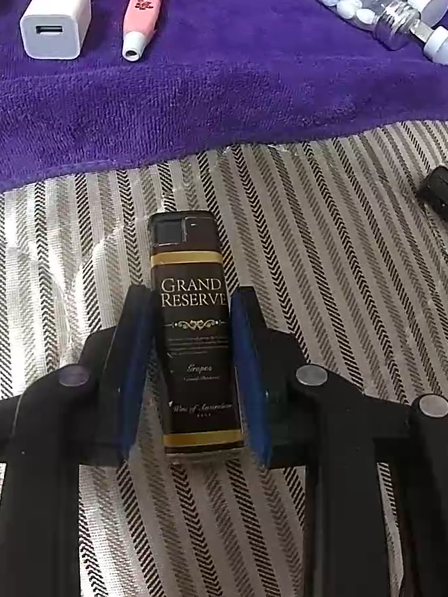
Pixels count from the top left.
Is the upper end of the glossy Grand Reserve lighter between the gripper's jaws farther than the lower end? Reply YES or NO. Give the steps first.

Ends: upper [184, 211]; lower [204, 453]
Axis, lower to upper (right, down, forward): (-0.11, -0.96, 0.25)
Result: YES

